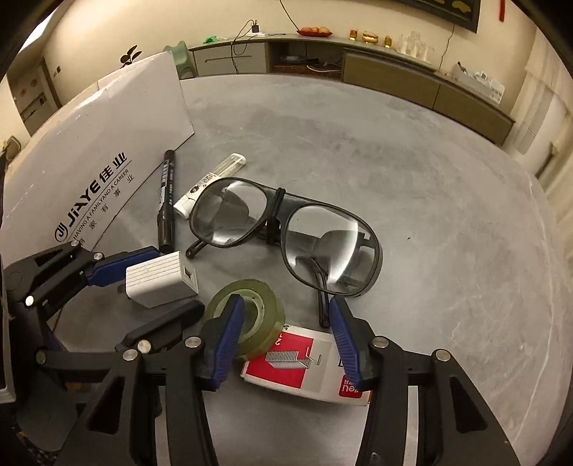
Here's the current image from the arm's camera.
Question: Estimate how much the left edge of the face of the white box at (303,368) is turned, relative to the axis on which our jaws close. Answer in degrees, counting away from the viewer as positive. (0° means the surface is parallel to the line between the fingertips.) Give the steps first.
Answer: Normal (right, down, forward): x=-0.09, y=-0.56, z=-0.82
Line between the fingertips: x=1.00, y=0.00, z=0.00
Result: 6

